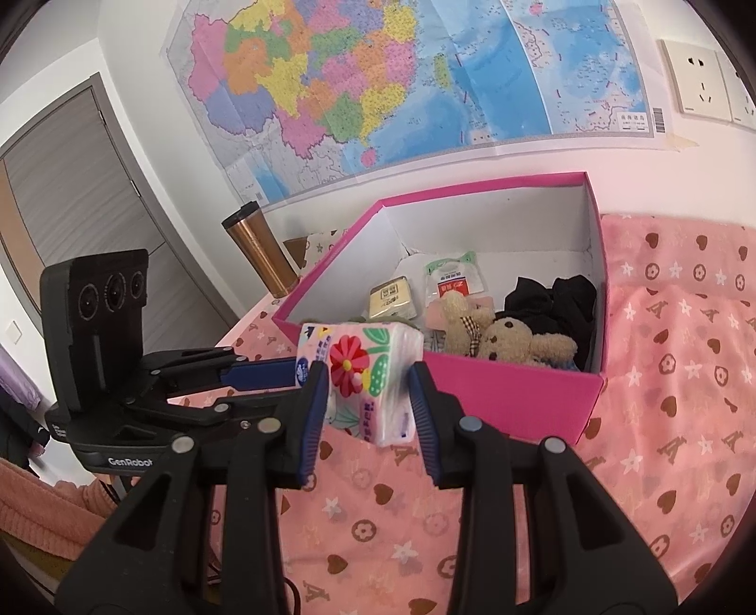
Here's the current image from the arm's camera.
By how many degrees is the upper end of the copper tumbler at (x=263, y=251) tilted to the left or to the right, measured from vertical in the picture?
to the left by 32 degrees

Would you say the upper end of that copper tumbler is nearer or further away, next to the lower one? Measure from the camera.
nearer

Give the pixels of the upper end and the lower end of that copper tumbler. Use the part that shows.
(x=237, y=209) and (x=290, y=293)

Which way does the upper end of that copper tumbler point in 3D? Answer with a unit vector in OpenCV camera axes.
x=-0.38, y=-0.73, z=-0.57

